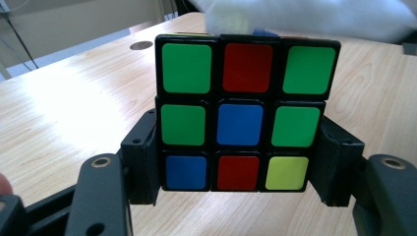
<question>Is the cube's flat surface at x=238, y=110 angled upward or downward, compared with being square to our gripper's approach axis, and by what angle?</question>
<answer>Down by 1°.</answer>
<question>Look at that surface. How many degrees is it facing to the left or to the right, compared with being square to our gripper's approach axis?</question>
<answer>Left by 2°.</answer>
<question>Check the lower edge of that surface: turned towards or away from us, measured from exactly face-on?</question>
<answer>Away.</answer>
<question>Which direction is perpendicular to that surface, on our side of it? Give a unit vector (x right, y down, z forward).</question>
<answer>x=-0.03, y=0.31, z=-0.95</answer>
